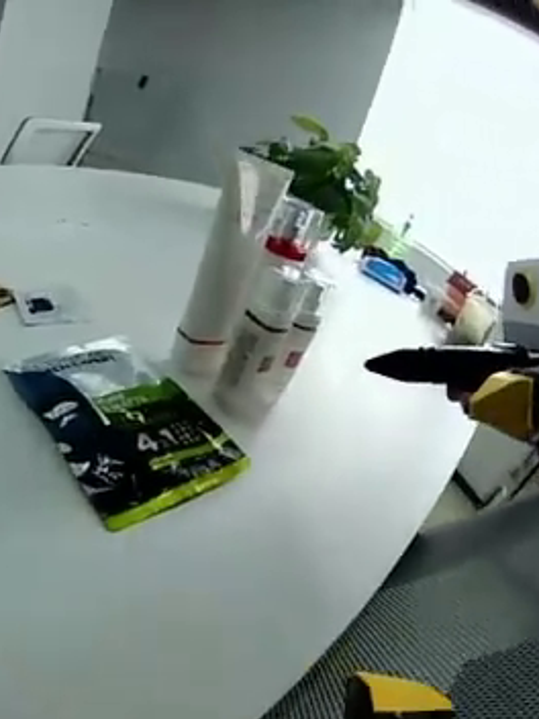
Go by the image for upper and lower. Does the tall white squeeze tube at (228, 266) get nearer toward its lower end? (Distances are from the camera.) No
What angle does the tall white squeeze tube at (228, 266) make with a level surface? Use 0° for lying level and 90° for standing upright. 88 degrees
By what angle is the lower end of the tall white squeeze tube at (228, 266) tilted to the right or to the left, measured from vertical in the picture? Left by 18 degrees
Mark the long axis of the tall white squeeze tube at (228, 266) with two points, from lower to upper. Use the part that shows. (190, 376) and (262, 158)
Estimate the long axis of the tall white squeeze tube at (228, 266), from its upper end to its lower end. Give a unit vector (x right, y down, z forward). x=-0.40, y=0.82, z=0.41
